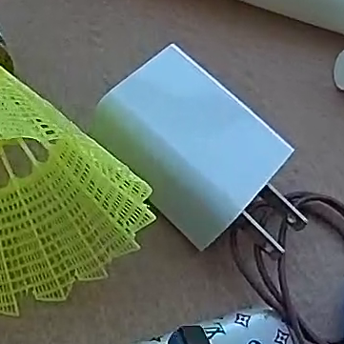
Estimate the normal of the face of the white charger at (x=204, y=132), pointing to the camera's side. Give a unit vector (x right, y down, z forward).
(0.31, -0.46, -0.83)
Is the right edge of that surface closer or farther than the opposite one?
Farther
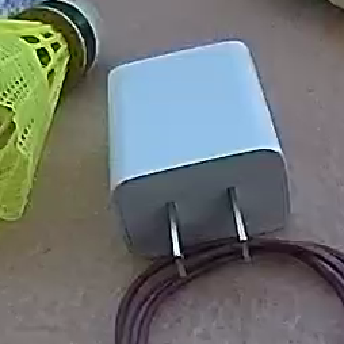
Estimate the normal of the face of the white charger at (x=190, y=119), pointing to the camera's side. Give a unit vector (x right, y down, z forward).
(-0.18, -0.76, -0.62)
